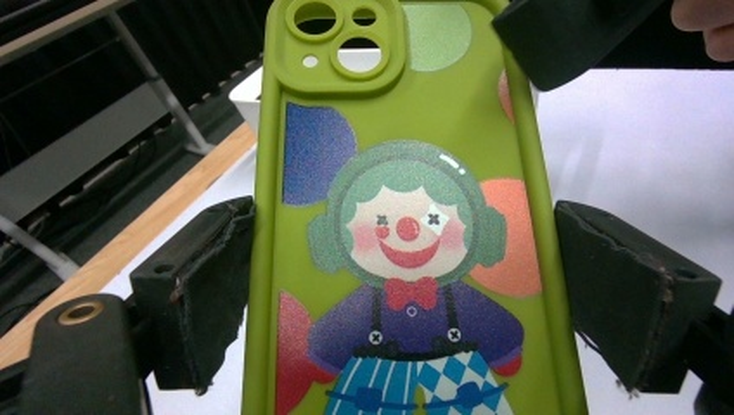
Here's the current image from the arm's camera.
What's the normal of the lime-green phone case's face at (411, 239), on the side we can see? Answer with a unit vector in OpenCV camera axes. x=0.00, y=-0.28, z=-0.96
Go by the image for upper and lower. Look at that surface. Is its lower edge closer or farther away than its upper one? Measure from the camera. closer
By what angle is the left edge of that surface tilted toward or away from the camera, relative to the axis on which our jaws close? 0 deg
